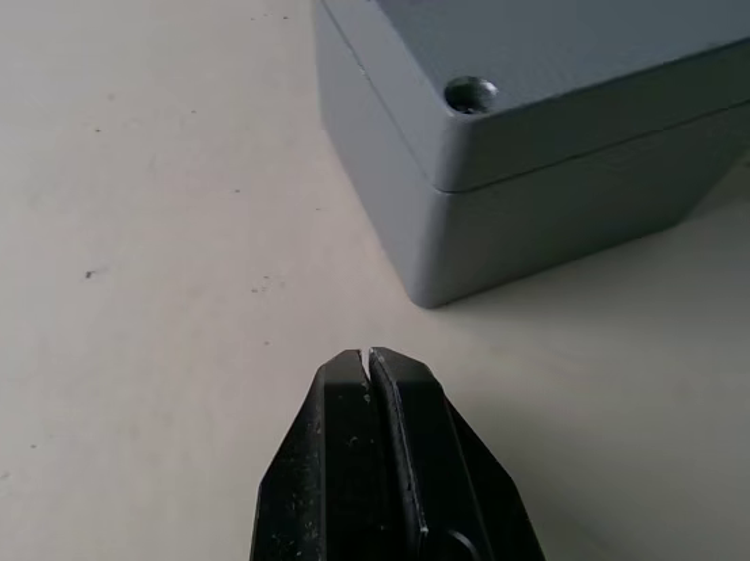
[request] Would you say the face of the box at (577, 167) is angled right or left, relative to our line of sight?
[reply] right
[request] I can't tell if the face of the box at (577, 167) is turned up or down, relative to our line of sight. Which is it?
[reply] down
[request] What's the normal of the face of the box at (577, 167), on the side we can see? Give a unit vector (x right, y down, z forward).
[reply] x=0.34, y=0.82, z=-0.46
